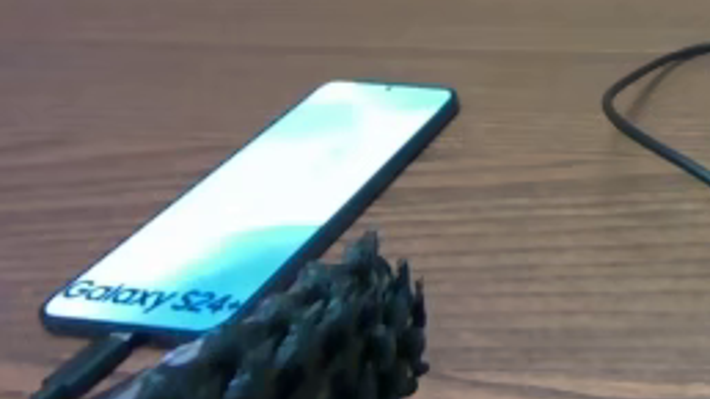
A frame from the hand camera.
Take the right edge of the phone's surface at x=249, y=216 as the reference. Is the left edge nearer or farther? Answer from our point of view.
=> Farther
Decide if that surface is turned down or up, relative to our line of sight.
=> Up
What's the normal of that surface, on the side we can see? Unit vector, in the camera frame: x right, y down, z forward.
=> x=-0.27, y=-0.79, z=-0.55
